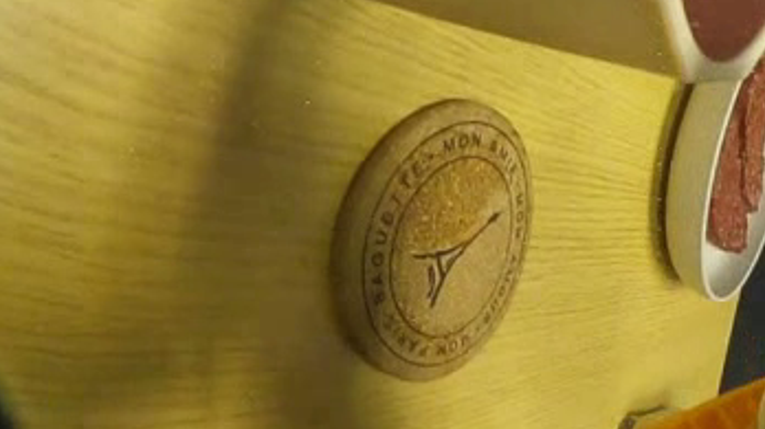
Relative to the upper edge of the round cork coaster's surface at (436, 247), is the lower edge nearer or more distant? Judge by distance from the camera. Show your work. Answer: Normal (right, down, forward): (0.71, 0.24, -0.66)
Result: More distant
